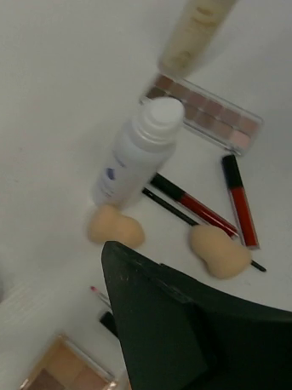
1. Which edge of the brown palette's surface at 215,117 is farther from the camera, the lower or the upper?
the upper edge
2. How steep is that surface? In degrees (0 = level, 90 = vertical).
1°
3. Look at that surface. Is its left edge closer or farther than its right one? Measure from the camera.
closer
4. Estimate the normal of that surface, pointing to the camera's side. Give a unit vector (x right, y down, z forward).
[0.32, -0.34, -0.88]
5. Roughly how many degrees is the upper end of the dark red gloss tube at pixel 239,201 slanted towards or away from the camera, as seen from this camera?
14° away from the camera
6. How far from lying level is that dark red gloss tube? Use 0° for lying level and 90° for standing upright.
1°
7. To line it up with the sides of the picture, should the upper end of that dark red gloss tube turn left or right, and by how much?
turn it 15° right
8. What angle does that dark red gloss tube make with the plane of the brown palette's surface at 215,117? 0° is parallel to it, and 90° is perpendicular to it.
0°
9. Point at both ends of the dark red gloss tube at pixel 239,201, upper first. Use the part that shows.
227,155 and 252,248
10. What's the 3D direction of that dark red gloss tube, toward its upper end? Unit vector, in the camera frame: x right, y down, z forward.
[-0.17, -0.94, 0.30]
